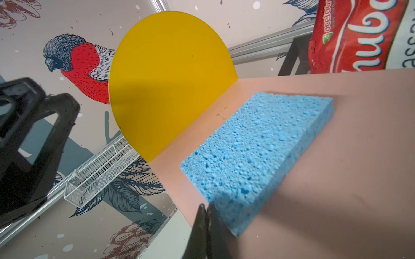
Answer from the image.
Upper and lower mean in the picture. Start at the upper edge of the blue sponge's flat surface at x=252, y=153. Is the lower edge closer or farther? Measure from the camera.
closer
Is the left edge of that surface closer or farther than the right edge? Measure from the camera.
farther
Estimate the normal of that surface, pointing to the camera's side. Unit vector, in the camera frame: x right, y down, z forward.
[-0.44, -0.69, -0.58]
